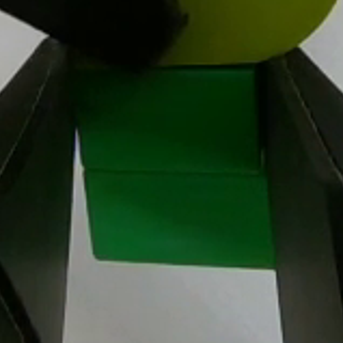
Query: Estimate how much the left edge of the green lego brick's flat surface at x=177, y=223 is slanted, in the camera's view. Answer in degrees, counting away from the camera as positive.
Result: 11
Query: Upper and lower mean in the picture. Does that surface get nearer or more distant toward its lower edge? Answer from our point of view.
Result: More distant.
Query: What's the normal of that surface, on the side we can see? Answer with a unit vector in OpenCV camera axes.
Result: x=-0.16, y=0.56, z=-0.82
